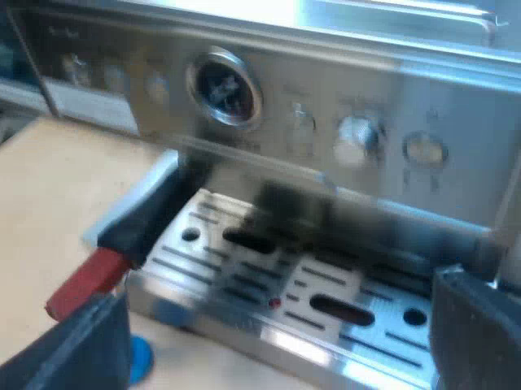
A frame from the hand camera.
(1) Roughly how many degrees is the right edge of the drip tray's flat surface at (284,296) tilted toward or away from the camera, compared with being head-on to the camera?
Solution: 6° toward.
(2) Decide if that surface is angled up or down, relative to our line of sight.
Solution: Up.
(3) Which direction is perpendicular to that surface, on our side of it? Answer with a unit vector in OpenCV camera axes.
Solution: x=-0.12, y=-0.70, z=-0.70
